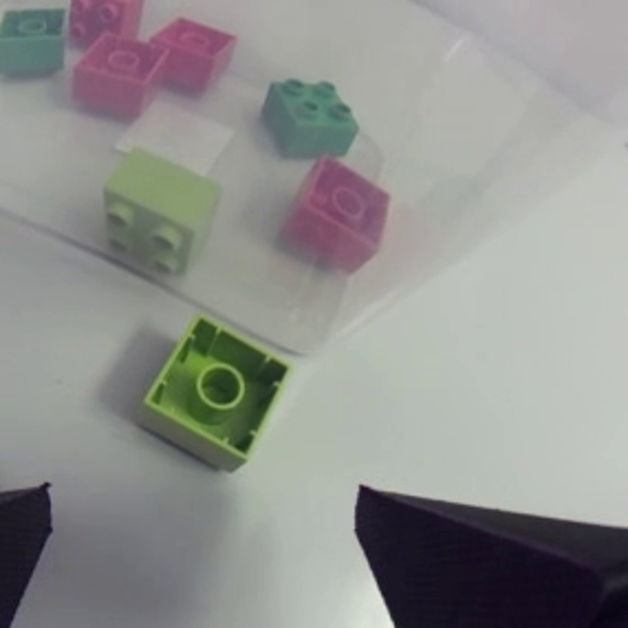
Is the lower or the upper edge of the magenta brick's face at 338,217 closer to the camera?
Upper
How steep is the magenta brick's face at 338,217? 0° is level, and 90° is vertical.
85°
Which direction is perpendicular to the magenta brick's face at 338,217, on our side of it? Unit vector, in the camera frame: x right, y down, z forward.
x=-0.30, y=0.82, z=-0.49
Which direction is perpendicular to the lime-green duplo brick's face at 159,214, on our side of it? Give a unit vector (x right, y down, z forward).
x=-0.33, y=0.80, z=-0.51
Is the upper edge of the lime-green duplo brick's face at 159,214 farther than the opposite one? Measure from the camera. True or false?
False
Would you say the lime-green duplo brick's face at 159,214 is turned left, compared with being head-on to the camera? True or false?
True
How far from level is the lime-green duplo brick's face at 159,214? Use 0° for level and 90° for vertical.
85°
